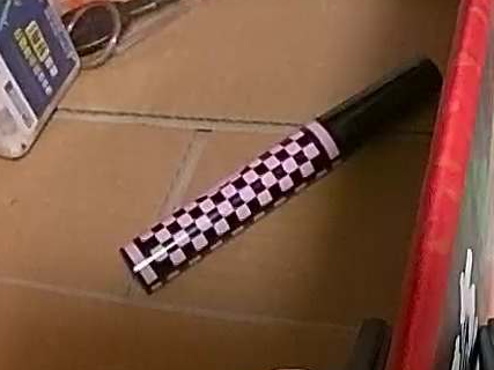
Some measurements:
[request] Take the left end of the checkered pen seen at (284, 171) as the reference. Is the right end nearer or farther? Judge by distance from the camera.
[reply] farther
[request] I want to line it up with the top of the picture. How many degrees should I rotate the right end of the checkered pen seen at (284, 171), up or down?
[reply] turn it down by 34 deg
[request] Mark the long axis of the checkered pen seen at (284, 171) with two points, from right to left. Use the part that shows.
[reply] (437, 68) and (132, 275)
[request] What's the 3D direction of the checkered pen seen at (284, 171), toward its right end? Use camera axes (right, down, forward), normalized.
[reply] x=0.81, y=-0.54, z=0.21
